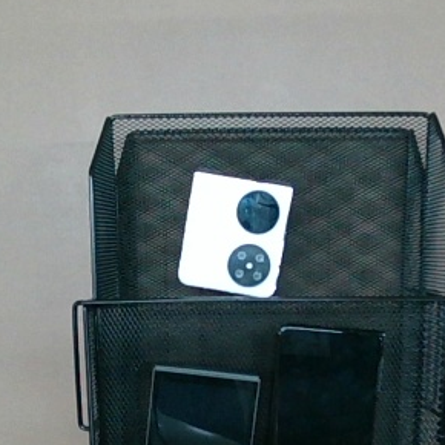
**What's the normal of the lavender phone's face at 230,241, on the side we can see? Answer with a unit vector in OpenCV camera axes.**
[-0.05, -0.04, -1.00]

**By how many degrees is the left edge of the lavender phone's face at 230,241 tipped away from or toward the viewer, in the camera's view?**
2° away from the viewer.

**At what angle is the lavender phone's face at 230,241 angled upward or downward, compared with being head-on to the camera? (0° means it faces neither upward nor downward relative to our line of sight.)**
1° upward.

